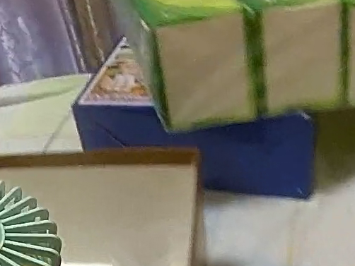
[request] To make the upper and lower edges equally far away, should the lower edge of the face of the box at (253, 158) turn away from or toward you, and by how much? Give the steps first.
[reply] Normal (right, down, forward): x=-0.17, y=0.54, z=-0.82
Result: turn it toward me by 35 degrees
